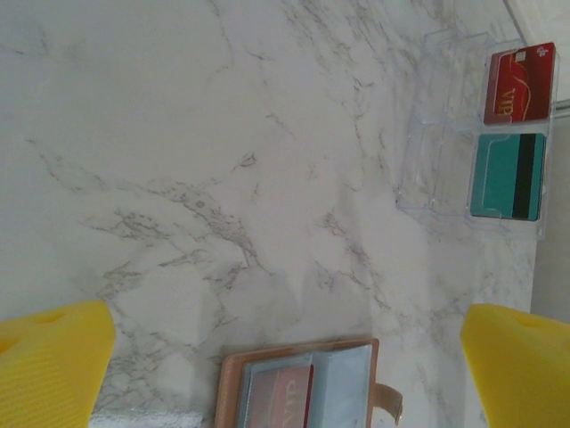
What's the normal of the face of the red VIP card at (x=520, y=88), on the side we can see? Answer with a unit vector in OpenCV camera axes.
[-0.59, -0.33, -0.73]
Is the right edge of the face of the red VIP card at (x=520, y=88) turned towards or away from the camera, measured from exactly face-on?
Towards the camera.
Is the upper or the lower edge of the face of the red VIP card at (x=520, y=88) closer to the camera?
The lower edge.
